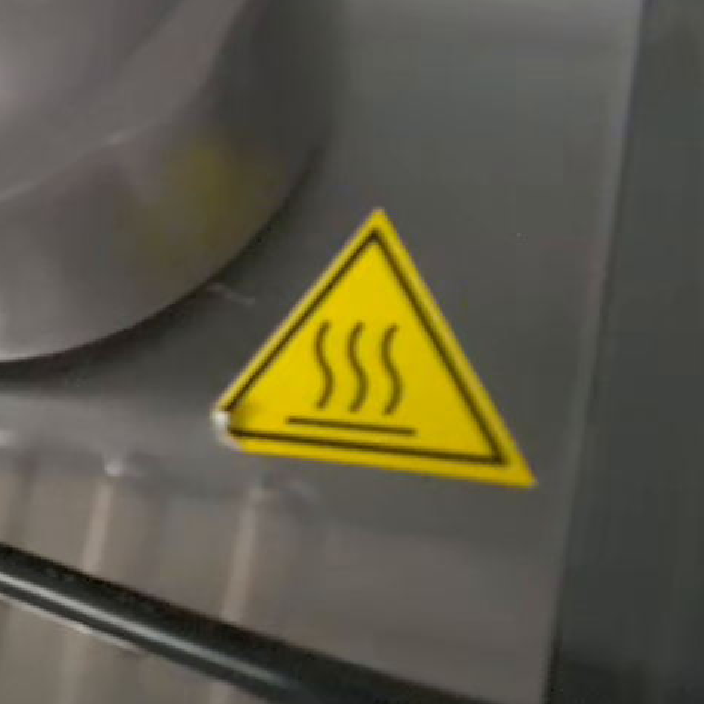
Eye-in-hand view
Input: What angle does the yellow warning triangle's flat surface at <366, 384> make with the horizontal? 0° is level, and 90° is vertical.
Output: 1 degree
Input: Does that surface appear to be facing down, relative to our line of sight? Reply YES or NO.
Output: NO
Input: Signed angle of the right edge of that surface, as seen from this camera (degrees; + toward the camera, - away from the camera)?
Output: -4
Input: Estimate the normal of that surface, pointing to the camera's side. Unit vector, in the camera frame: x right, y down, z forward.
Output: x=0.06, y=-0.27, z=-0.96
